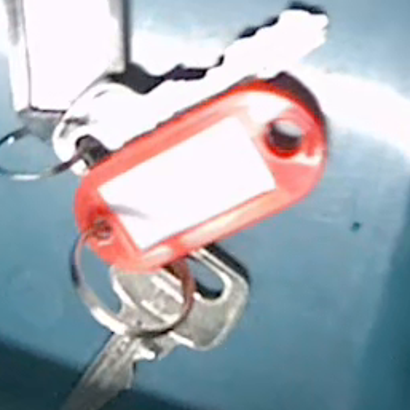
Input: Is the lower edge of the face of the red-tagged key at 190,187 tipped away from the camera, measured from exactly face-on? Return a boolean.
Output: True
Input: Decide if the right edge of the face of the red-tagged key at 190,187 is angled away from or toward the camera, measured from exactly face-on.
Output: Toward
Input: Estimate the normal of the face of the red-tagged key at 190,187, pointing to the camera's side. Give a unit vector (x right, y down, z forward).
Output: [-0.23, 0.54, -0.81]
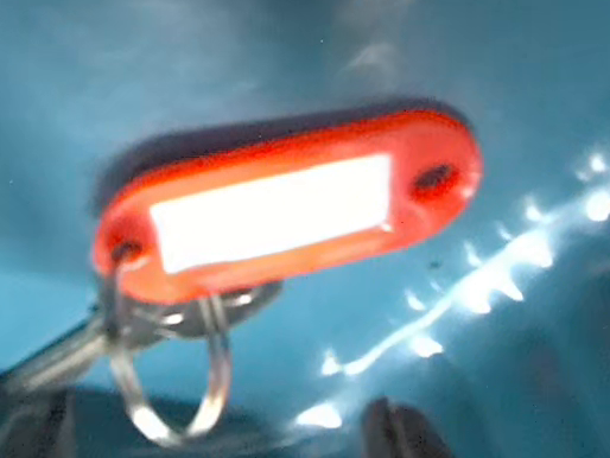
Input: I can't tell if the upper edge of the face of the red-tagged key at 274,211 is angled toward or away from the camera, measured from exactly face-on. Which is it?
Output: Toward
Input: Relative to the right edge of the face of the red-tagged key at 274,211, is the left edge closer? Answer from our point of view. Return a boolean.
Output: True
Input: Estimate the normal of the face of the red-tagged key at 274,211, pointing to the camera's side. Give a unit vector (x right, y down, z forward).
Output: [0.25, 0.75, -0.62]
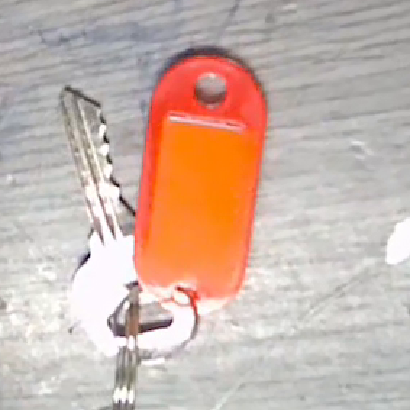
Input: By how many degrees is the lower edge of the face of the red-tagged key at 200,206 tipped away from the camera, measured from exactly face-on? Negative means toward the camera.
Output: 25
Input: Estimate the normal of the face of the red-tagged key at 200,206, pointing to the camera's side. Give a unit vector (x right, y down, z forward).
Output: [-0.10, 0.42, -0.90]
